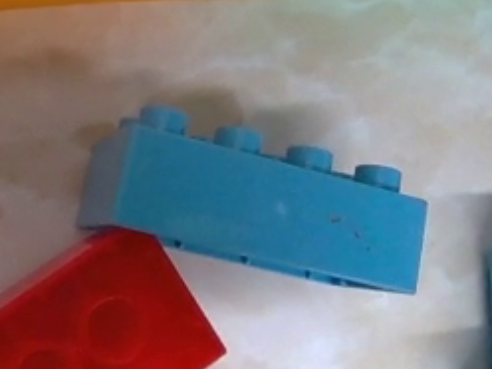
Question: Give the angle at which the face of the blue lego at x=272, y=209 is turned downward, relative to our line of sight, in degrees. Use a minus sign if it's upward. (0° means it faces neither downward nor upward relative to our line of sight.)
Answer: -2

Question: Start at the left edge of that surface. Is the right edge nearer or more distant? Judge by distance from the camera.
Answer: More distant

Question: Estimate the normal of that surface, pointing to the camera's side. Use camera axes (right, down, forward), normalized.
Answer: (0.40, -0.05, -0.91)

